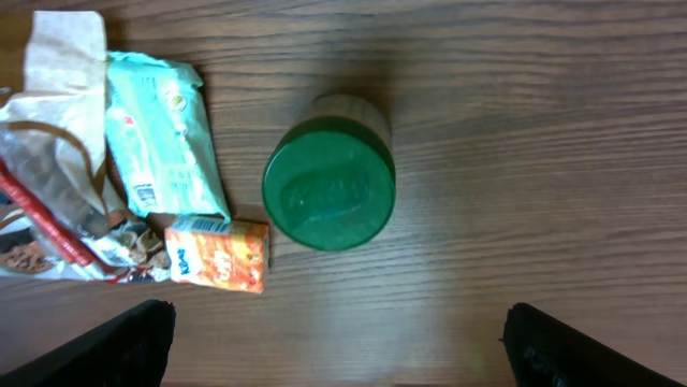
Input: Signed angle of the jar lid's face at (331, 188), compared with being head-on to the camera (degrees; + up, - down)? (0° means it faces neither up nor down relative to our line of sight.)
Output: -26
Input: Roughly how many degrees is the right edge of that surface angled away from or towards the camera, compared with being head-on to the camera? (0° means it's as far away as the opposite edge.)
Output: 7 degrees towards
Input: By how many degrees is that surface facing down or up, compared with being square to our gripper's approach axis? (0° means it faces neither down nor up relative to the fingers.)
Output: 2 degrees down
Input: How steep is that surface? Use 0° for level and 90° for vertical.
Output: 1 degree
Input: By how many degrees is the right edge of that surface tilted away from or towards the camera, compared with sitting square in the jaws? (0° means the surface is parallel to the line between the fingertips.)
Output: 5 degrees towards
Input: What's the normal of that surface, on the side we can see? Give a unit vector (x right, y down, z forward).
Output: [-0.08, 0.44, -0.89]
